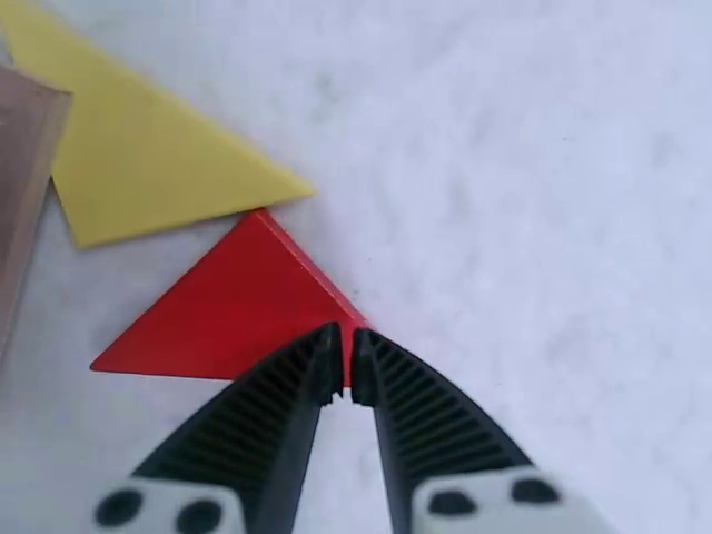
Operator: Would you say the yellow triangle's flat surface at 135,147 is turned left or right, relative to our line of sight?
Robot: Left.
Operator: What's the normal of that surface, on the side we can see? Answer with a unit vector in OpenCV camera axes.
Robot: x=-0.08, y=0.20, z=-0.98
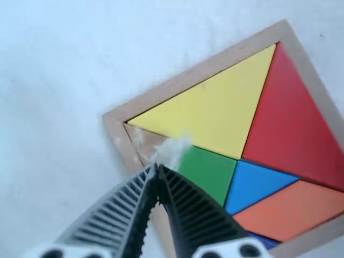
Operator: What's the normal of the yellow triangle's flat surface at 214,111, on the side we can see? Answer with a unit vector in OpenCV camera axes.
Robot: x=-0.12, y=-0.07, z=-0.99
